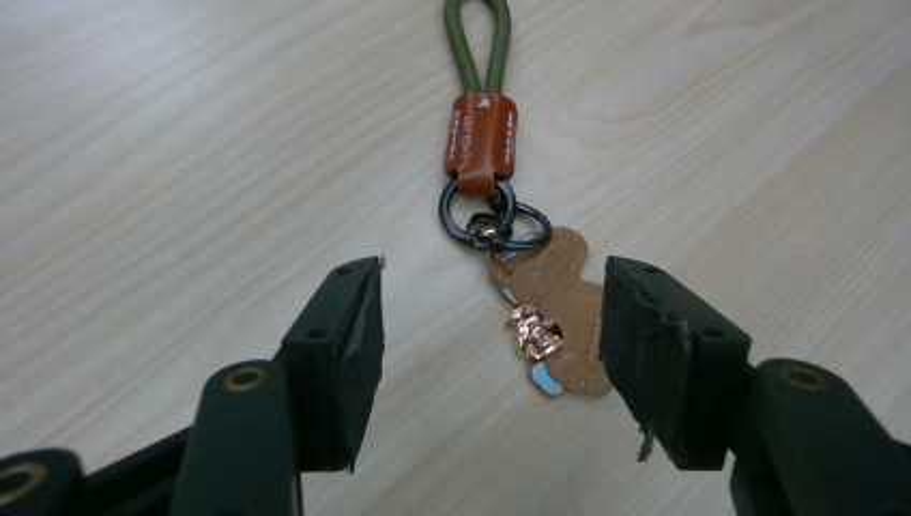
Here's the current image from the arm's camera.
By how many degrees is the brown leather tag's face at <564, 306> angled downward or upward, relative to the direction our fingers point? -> Upward by 33 degrees
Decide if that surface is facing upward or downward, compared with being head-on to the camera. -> Upward
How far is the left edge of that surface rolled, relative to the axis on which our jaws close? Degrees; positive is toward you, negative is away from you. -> 0
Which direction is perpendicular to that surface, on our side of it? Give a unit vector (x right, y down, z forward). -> x=0.00, y=-0.25, z=-0.97
